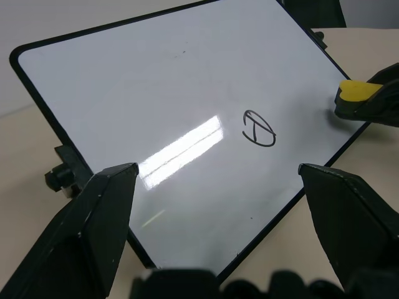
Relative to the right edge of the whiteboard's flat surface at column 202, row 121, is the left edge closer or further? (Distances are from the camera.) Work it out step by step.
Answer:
Normal (right, down, forward): [0.32, -0.39, -0.86]
Result: Closer.
